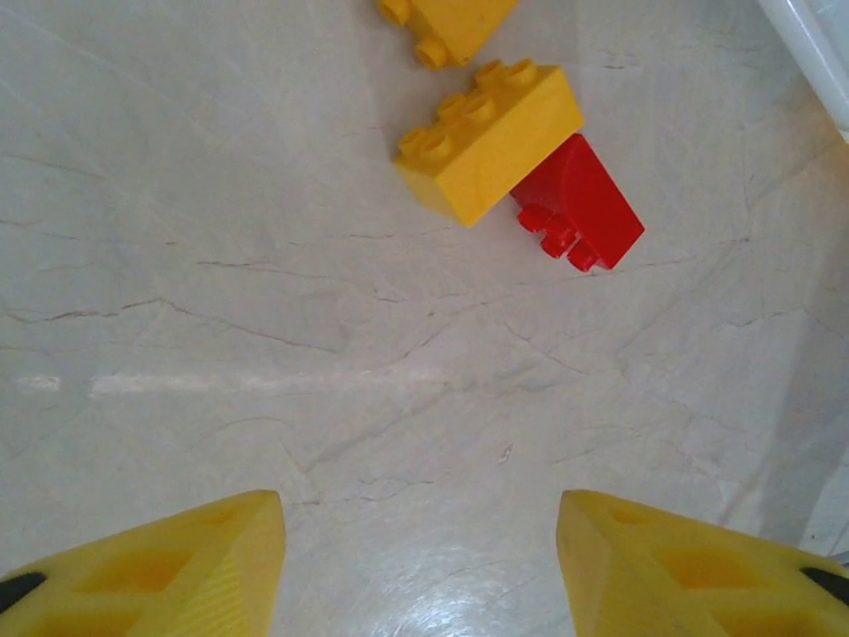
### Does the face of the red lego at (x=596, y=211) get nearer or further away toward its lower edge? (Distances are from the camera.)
further away

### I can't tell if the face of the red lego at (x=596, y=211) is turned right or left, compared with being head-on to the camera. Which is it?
right

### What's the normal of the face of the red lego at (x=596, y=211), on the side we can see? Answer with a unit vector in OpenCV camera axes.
[0.38, 0.41, -0.83]

